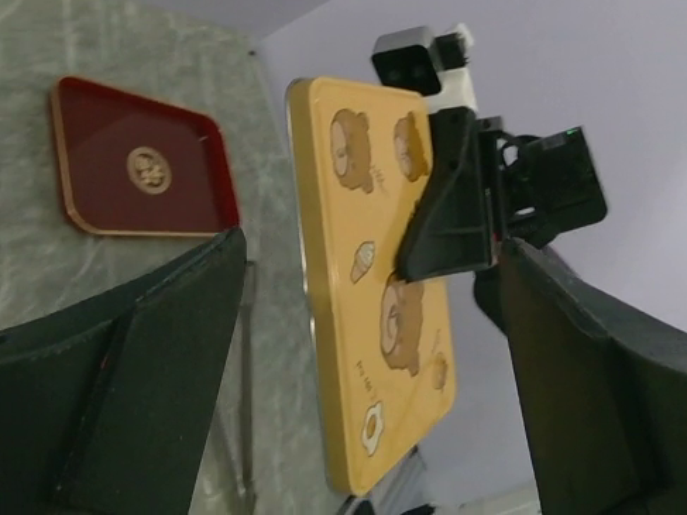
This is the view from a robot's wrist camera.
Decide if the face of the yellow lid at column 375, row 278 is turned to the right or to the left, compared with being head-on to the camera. right
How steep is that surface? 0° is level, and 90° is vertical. 16 deg
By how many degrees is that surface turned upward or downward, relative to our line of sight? 0 deg
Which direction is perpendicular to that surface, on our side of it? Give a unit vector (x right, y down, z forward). (0.82, -0.02, -0.58)
